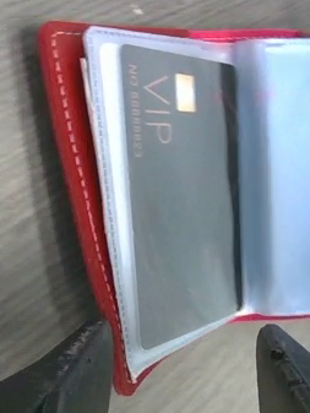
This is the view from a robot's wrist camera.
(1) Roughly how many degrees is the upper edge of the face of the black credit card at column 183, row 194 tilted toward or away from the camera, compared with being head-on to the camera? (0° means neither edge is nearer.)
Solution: toward by 1 degree
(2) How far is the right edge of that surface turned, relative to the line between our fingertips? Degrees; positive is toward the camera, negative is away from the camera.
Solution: -46
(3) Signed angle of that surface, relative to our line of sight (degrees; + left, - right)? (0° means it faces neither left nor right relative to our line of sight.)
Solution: -45
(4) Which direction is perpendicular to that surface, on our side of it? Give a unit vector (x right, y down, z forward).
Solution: [0.67, 0.03, -0.74]
